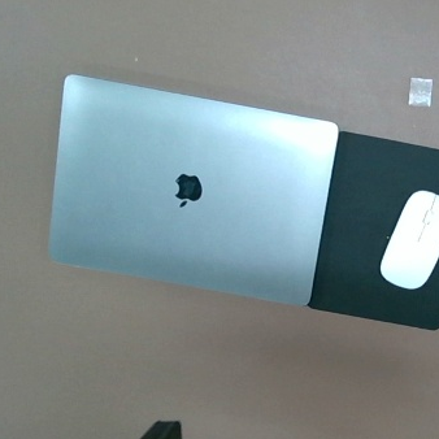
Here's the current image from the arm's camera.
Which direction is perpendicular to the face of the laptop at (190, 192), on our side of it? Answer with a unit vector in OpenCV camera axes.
[-0.26, 0.13, -0.96]

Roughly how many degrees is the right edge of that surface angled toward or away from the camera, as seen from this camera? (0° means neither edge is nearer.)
18 degrees toward the camera

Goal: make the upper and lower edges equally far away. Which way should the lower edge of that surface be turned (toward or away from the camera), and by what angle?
turn it 5 degrees toward the camera

